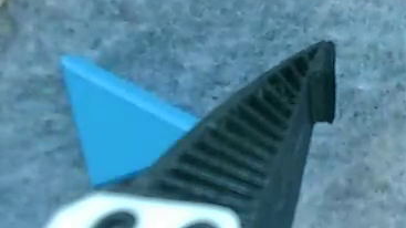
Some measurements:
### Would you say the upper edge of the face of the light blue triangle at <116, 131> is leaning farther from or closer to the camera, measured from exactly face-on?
closer

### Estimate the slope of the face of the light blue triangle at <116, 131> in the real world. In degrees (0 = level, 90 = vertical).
14°

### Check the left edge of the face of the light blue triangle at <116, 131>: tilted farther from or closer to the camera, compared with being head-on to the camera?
farther

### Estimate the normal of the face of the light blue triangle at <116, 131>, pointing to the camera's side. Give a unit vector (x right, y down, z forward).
(-0.40, 0.34, -0.85)

